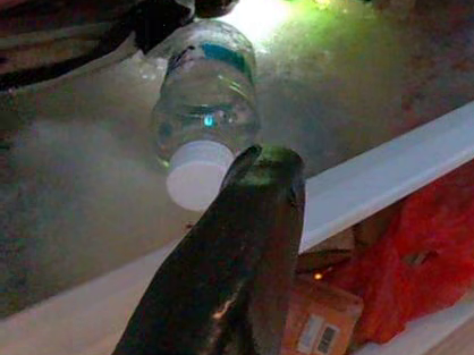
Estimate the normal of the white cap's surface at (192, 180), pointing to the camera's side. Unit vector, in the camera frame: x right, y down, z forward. (-0.06, 0.24, -0.97)
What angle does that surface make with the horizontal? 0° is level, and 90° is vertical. 63 degrees
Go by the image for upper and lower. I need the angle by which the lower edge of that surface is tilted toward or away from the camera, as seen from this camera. away by 14 degrees
